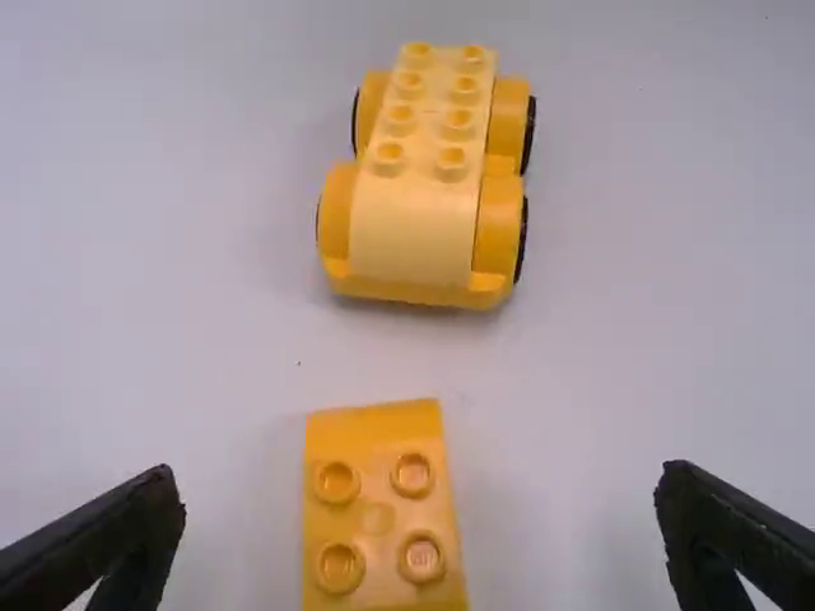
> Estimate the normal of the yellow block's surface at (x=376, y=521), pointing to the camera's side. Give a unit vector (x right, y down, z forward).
x=-0.06, y=-0.54, z=-0.84
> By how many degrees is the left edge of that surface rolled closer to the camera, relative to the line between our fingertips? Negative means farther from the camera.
-2
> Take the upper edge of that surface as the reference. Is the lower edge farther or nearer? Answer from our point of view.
Nearer
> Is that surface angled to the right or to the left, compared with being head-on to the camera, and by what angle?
7° left
